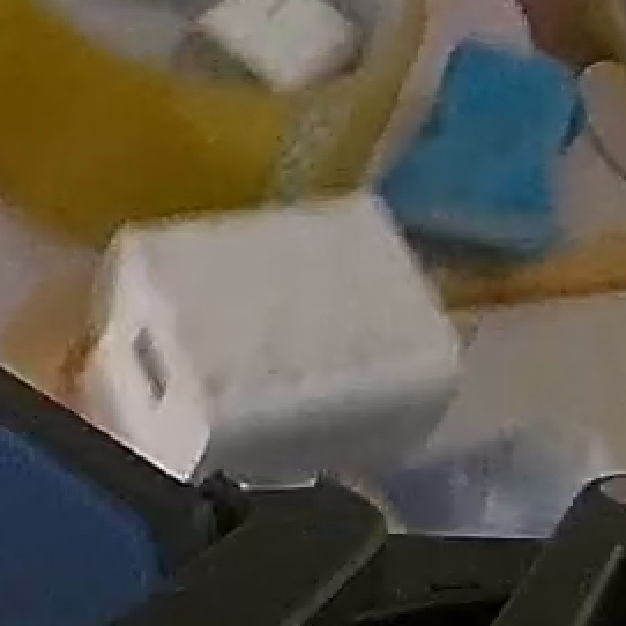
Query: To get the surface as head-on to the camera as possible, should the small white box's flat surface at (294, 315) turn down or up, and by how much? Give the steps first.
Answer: Normal (right, down, forward): x=0.36, y=-0.59, z=-0.72
Result: turn it down by 39°
